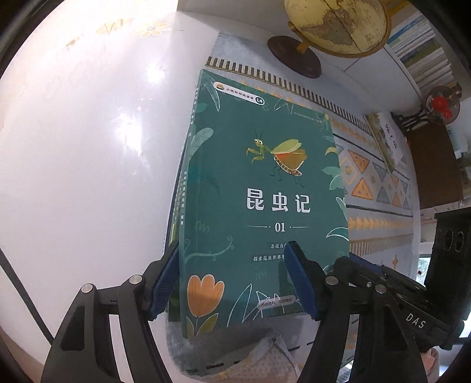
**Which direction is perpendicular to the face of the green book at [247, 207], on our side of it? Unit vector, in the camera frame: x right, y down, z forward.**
(0.37, -0.26, -0.89)

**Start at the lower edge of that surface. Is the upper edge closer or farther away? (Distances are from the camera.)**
farther away

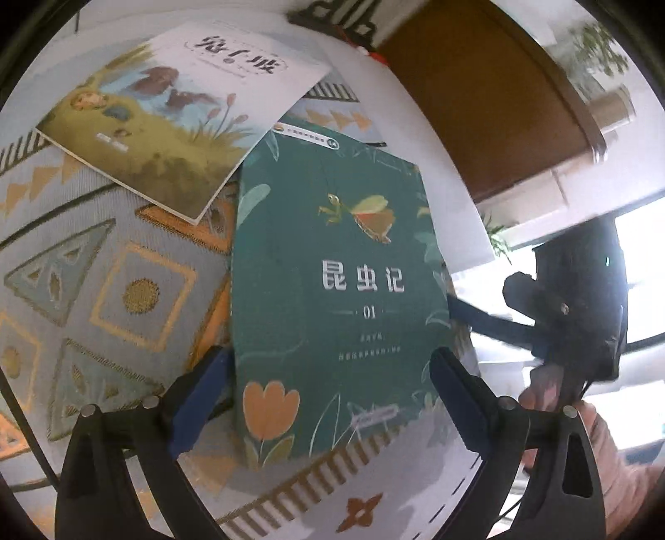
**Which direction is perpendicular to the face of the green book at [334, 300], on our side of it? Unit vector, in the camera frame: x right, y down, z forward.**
(0.50, -0.27, -0.82)

